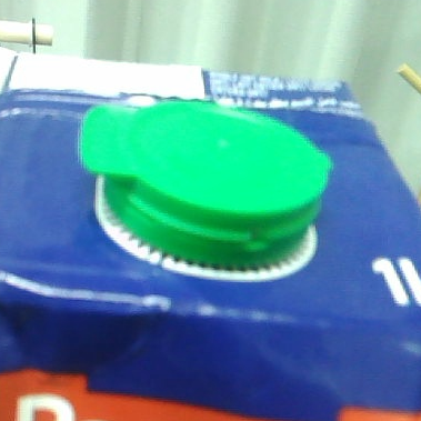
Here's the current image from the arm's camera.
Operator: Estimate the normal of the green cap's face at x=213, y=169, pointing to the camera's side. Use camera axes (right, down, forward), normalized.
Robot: [0.18, -0.74, -0.65]
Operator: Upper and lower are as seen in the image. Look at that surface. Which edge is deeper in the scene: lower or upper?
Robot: Upper.
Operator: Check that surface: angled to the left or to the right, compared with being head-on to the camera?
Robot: Right.
